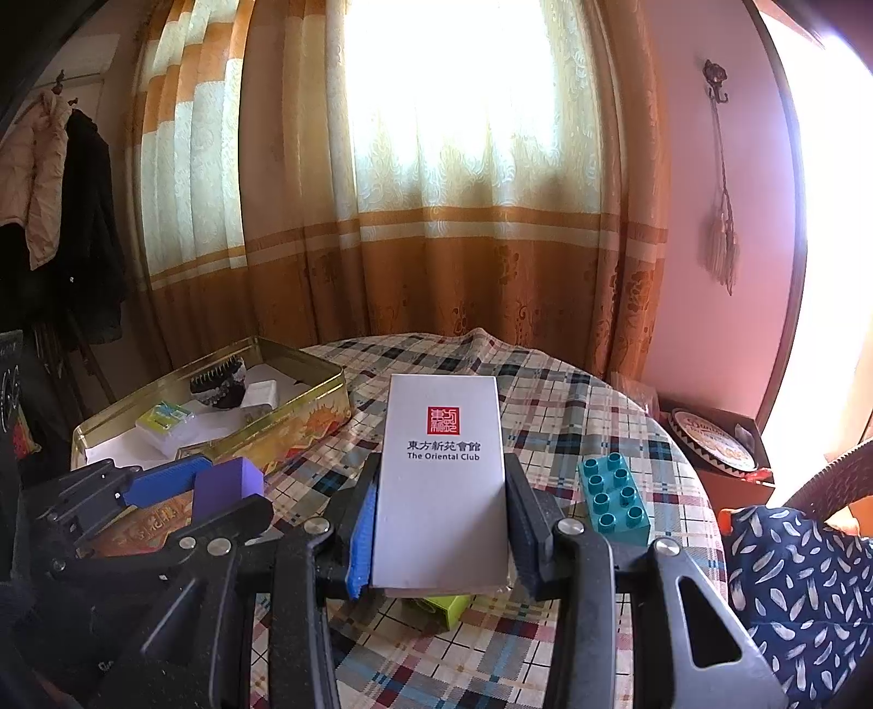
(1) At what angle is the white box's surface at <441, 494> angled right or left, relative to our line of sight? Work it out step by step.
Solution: Normal (right, down, forward): x=0.01, y=-0.63, z=-0.77
Result: 1 degree right
